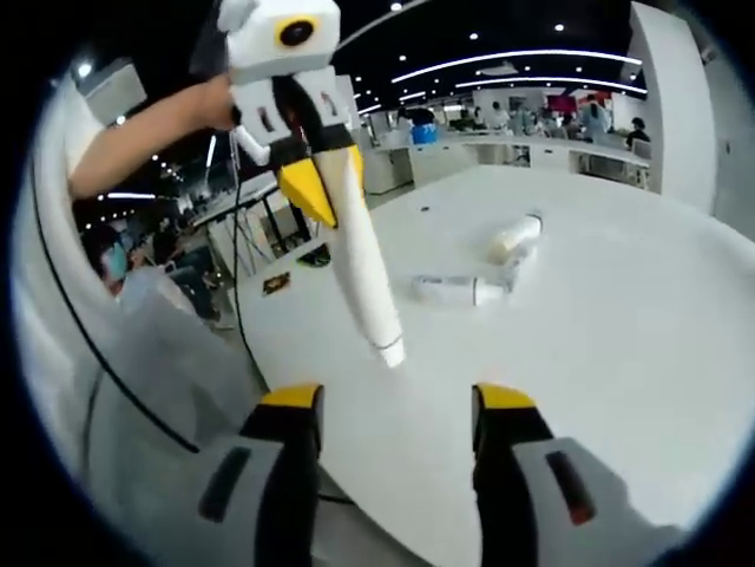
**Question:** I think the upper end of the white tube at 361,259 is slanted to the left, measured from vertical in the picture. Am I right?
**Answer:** Yes.

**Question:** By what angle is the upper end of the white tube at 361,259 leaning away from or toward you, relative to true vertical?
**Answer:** 0°.

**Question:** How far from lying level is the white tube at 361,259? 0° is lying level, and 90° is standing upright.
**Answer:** 88°.

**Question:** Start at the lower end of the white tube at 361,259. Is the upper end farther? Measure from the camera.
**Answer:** No.

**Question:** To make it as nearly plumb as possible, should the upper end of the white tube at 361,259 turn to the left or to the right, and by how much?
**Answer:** Turn it 2° left.

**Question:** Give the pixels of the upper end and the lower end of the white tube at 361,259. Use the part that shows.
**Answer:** 333,150 and 392,367

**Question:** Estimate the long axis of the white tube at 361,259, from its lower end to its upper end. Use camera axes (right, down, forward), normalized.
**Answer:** [-0.20, -0.81, -0.55]

